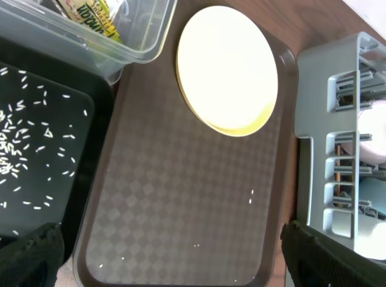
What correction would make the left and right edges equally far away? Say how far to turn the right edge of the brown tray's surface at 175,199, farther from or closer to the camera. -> turn it 31 deg closer to the camera
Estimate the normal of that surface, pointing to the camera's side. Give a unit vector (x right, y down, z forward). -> [0.56, -0.05, -0.83]
